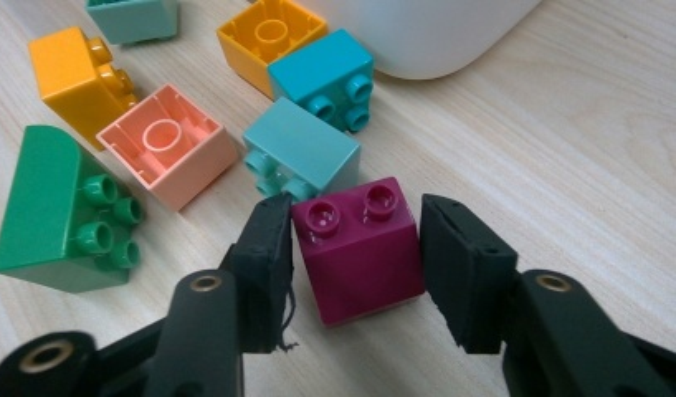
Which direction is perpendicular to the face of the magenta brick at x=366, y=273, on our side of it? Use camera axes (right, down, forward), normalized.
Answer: [0.24, 0.31, -0.92]
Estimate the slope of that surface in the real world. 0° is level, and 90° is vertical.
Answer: 46°
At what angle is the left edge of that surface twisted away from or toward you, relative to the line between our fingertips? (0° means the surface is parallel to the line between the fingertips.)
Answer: 12° toward
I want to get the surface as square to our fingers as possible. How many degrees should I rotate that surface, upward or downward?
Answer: 0°
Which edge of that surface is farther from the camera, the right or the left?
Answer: right
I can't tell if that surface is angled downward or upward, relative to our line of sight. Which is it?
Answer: down
